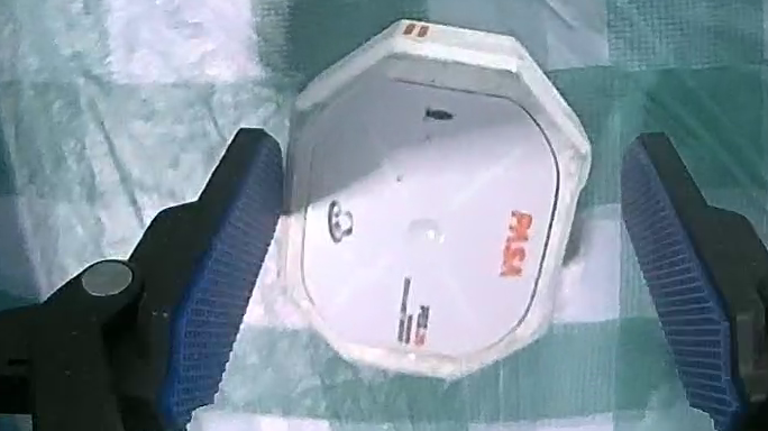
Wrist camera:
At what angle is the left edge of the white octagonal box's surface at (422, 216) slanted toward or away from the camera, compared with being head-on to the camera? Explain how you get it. Normal (right, down, forward): x=-0.13, y=0.43, z=-0.89
Result: Away from the camera by 5°.
